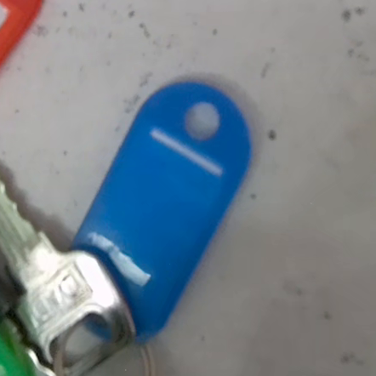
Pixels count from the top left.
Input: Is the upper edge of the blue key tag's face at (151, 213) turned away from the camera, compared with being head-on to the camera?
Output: no
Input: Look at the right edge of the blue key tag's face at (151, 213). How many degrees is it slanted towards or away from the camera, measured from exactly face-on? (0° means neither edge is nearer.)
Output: towards by 13 degrees
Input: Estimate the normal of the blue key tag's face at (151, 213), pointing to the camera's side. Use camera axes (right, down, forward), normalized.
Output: (-0.16, 0.14, -0.98)
